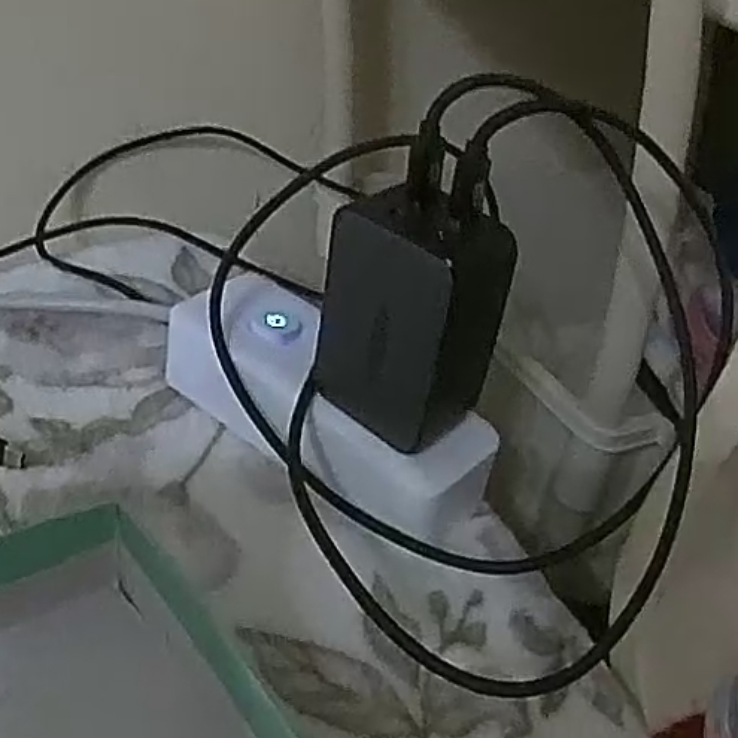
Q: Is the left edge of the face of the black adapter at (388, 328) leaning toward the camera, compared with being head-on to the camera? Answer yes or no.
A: no
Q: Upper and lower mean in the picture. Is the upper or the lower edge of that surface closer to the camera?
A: upper
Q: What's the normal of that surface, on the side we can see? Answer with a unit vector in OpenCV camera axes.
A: x=-0.56, y=0.38, z=-0.74
